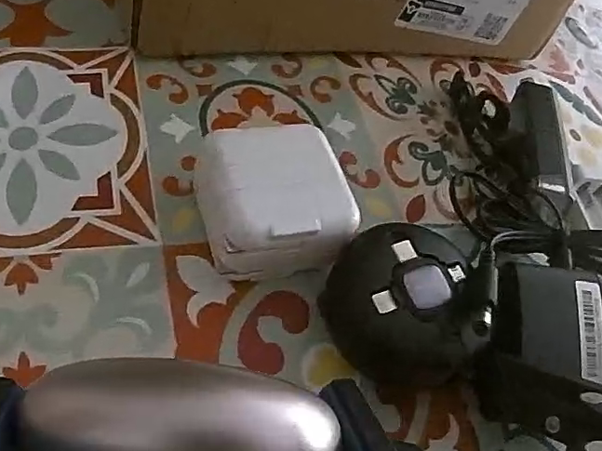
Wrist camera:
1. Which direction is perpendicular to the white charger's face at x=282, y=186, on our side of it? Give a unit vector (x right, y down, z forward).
x=0.30, y=-0.50, z=-0.81
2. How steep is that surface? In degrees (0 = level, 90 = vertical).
2 degrees
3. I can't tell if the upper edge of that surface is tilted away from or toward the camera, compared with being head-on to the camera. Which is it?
Away
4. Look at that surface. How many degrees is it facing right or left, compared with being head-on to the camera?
Right by 19 degrees
